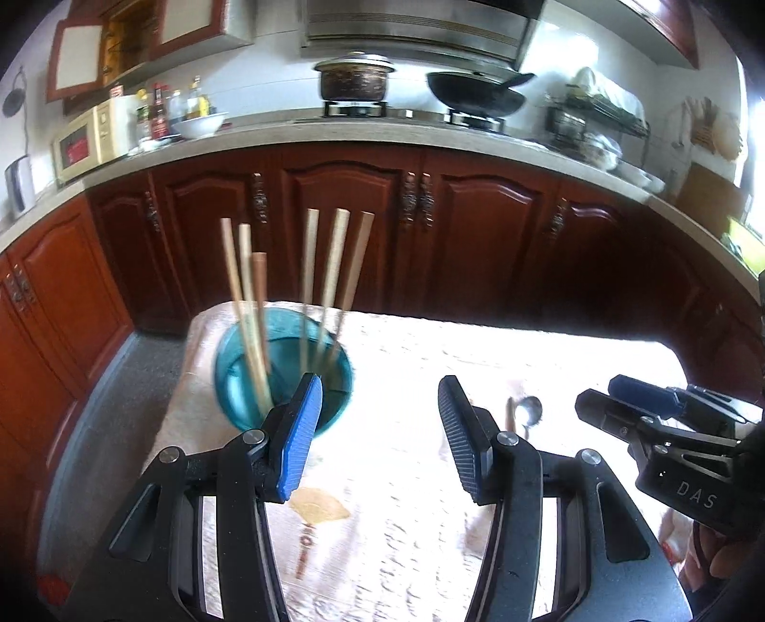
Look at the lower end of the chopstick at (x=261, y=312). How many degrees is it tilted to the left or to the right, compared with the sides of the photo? Right by 4 deg
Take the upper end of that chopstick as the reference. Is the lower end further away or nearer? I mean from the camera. Further away
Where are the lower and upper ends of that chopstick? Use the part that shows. (x=267, y=373) and (x=259, y=252)
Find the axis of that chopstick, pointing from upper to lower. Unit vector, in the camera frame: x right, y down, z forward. [-0.03, 0.97, 0.24]
